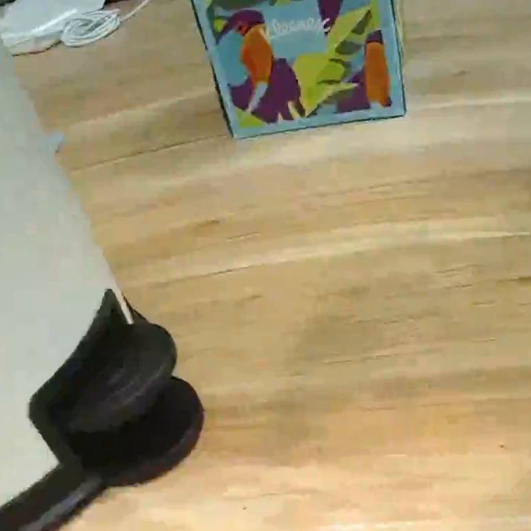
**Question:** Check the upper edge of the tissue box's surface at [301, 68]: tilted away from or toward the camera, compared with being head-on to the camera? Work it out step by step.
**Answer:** Normal (right, down, forward): (-0.15, 0.54, -0.83)
Result: toward

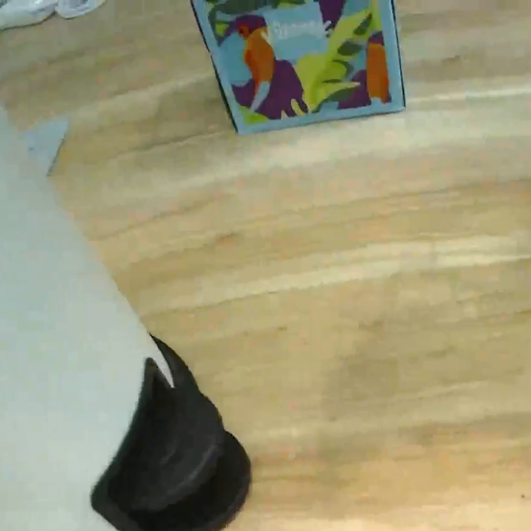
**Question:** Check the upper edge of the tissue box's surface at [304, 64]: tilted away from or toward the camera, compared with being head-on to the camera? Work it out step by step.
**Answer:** Normal (right, down, forward): (-0.10, 0.66, -0.75)
Result: toward

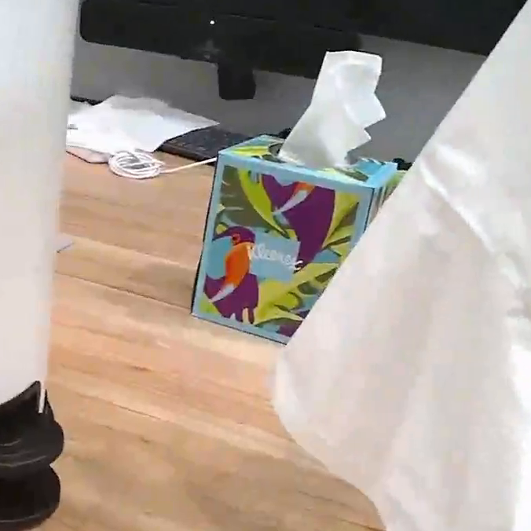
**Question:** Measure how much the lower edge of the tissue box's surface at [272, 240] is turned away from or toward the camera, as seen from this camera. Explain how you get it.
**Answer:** Normal (right, down, forward): (-0.27, 0.26, -0.93)
Result: 14 degrees away

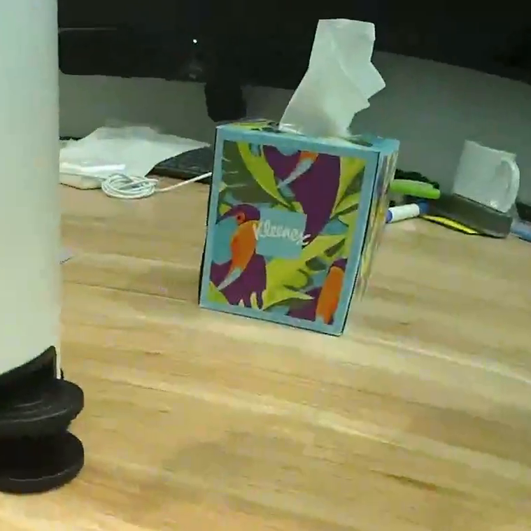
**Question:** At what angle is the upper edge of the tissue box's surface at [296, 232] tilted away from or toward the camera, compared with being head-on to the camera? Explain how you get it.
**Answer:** Normal (right, down, forward): (-0.26, 0.22, -0.94)
Result: 11 degrees toward

